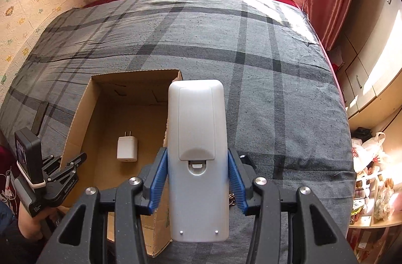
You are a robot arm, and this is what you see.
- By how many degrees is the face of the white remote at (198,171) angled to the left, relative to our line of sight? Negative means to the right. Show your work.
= Normal (right, down, forward): (0.01, -0.12, -0.99)
Result: 1
